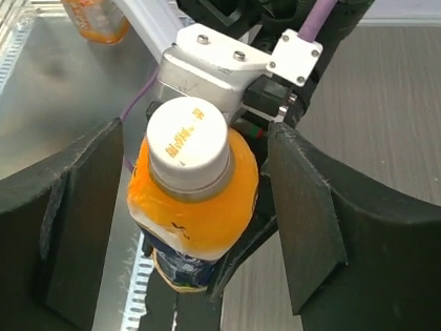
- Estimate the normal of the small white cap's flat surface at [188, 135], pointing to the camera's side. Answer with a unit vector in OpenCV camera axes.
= (0.08, -0.32, -0.95)
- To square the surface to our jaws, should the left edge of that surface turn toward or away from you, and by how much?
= turn it away from me by 2°
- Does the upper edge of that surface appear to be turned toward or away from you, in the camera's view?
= away from me
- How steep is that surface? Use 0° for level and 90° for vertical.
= 11°
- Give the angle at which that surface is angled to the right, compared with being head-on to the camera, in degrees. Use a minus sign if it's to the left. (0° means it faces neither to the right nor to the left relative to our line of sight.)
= 1
